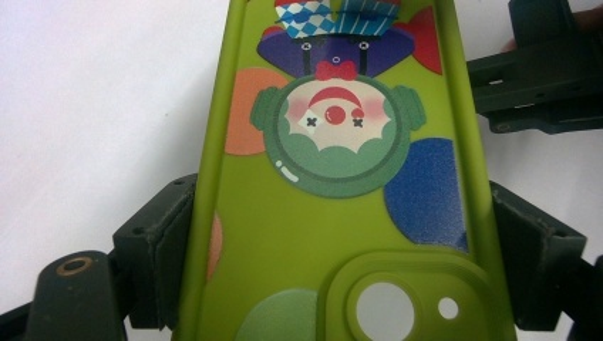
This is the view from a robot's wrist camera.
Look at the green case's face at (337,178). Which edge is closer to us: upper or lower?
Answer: The lower edge.
